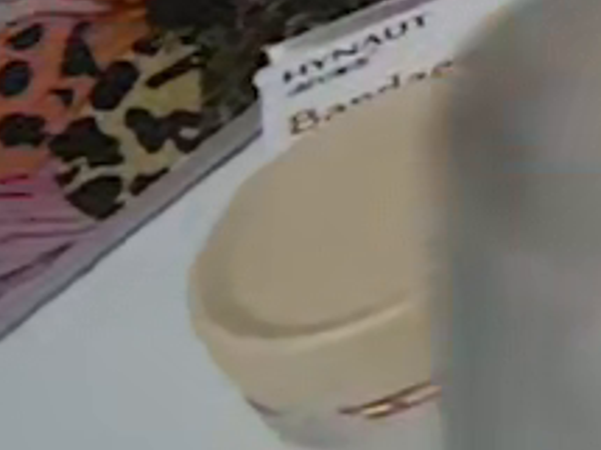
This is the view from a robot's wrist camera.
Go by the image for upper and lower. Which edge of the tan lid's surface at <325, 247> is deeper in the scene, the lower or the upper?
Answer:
Upper.
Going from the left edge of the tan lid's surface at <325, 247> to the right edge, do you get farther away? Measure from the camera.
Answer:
No.
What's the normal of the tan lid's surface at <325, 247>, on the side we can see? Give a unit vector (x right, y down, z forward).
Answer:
[-0.43, -0.57, -0.70]
